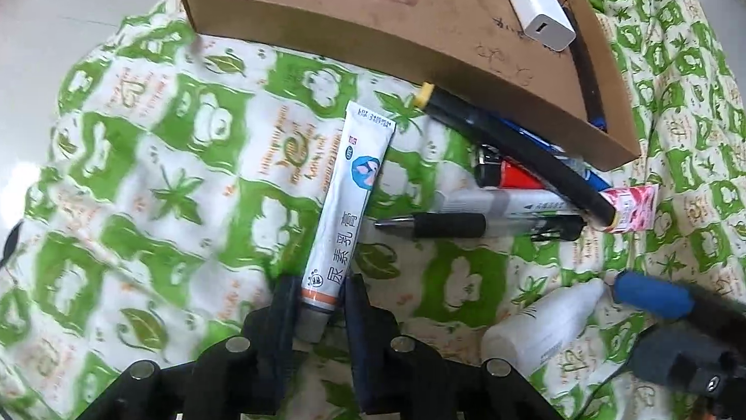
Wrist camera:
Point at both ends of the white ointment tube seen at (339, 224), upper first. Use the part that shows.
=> (373, 107) and (303, 340)
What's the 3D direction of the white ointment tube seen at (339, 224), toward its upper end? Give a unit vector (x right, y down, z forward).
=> (0.24, -0.91, 0.35)
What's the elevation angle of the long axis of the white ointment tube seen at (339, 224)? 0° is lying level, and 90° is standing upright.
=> 4 deg
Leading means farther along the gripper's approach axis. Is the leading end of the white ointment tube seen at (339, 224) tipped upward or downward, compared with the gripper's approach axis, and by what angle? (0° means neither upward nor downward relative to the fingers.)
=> Up by 55 deg
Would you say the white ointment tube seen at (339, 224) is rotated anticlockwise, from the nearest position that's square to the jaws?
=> No
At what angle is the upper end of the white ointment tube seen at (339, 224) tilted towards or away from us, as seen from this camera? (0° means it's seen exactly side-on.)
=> Away by 19 deg
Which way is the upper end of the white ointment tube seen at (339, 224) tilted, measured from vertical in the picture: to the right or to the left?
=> Right
